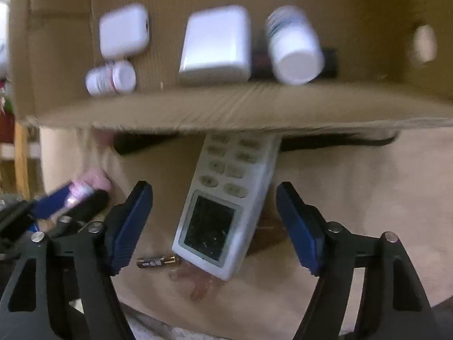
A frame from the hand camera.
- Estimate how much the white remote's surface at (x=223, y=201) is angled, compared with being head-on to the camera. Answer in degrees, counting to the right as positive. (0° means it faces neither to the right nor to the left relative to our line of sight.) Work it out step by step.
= Normal (right, down, forward): [-0.44, -0.11, -0.89]
Result: -27
